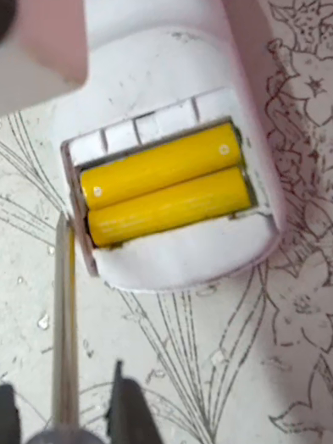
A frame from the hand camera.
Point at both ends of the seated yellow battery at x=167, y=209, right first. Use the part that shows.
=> x=247, y=183 and x=89, y=234
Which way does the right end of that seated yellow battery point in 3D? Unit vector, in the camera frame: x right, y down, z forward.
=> [0.95, -0.29, -0.13]
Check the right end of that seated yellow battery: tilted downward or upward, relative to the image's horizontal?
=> Upward.
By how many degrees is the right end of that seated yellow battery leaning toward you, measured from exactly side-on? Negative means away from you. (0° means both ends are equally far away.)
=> 7
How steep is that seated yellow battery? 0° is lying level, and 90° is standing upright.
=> 1°.
